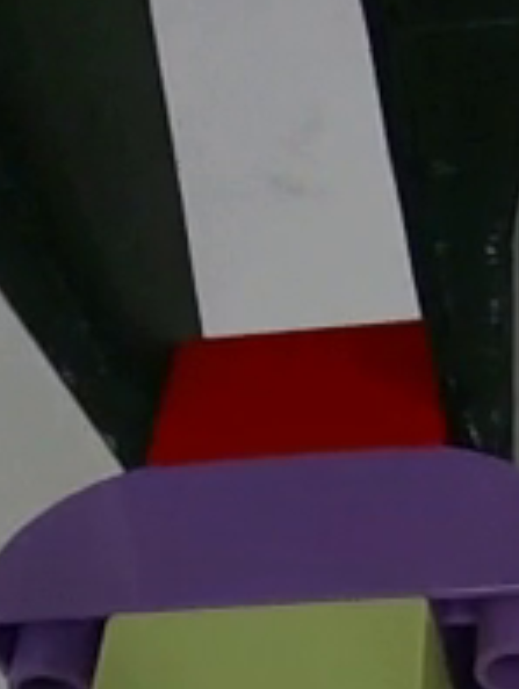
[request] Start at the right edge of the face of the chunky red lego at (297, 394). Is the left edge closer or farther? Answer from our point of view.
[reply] Farther
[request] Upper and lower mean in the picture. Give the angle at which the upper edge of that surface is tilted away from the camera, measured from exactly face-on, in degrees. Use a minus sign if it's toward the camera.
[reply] 48
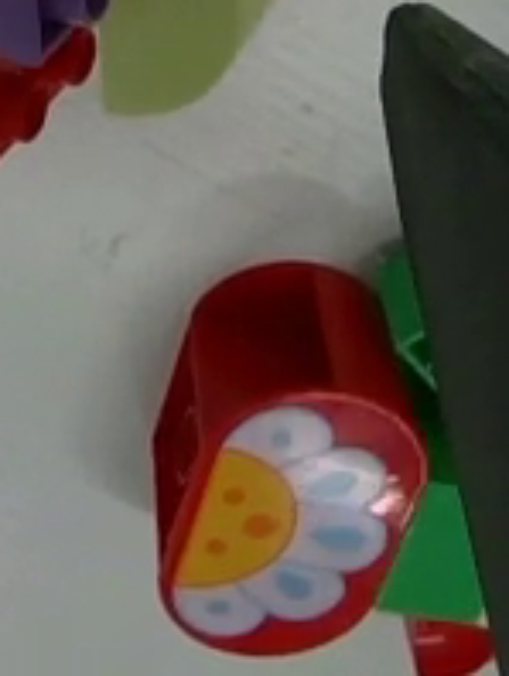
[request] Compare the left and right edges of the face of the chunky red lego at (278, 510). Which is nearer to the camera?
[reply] The left edge
